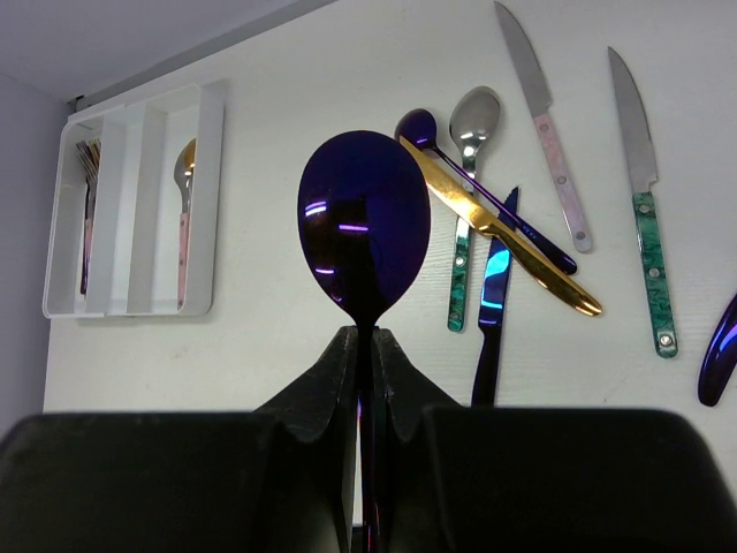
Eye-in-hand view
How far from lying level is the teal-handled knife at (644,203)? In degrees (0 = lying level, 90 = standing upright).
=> 2 deg.
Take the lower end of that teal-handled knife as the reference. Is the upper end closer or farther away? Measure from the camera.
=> Farther away.
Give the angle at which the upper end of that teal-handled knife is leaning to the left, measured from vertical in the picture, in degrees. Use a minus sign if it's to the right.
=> 9
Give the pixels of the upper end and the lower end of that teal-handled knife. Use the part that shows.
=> (619,44) and (667,357)
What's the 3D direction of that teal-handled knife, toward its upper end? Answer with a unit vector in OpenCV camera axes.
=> (-0.02, -0.98, 0.20)
